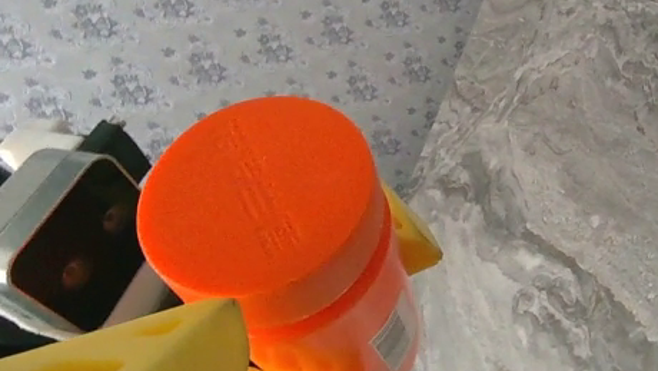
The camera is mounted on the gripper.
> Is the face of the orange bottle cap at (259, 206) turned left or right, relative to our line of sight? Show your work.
Normal (right, down, forward): (-0.25, -0.42, -0.87)
Result: left
